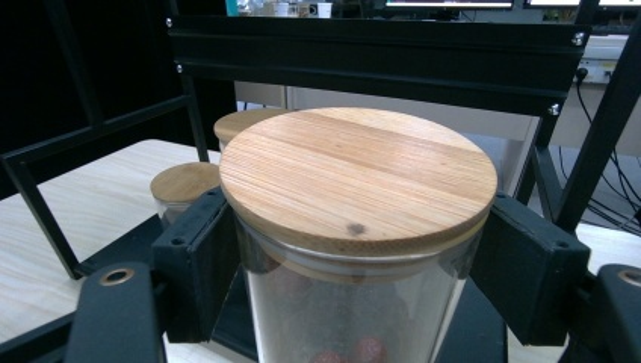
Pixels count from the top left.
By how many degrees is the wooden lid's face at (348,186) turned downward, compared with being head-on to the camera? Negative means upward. -56
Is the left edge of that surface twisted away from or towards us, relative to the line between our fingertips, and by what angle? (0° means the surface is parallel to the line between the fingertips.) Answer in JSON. {"direction": "none", "degrees": 0}
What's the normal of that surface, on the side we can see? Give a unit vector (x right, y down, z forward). x=0.00, y=-0.84, z=-0.55
